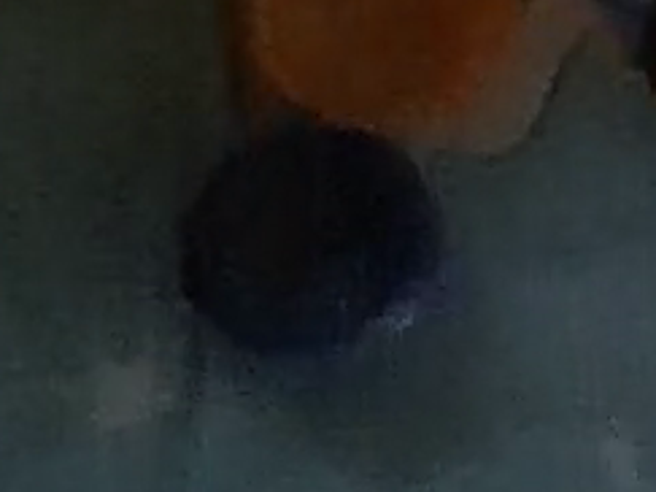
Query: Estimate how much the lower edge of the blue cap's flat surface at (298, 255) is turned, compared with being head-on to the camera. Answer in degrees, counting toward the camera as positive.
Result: -9
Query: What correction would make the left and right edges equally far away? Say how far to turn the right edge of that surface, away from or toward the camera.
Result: turn it toward the camera by 2 degrees
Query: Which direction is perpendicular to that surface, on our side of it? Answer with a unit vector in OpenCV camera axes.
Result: x=0.05, y=0.15, z=-0.99
